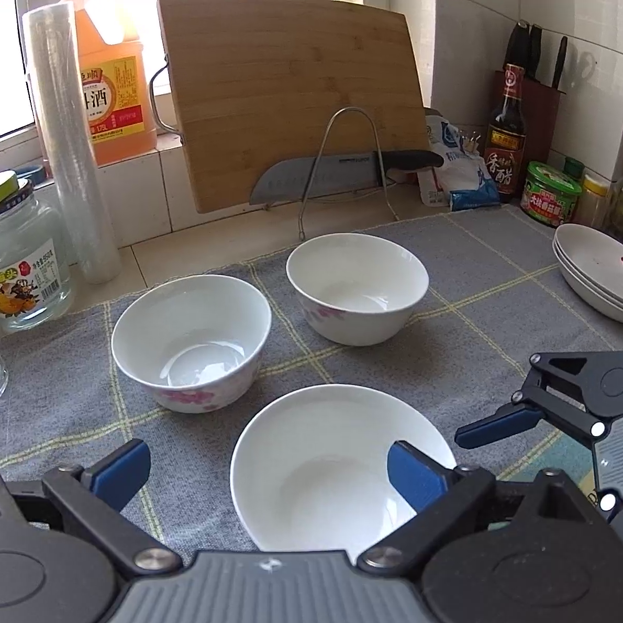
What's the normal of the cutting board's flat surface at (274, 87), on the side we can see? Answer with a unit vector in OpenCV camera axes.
(0.55, 0.26, -0.79)
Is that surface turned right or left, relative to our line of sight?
right
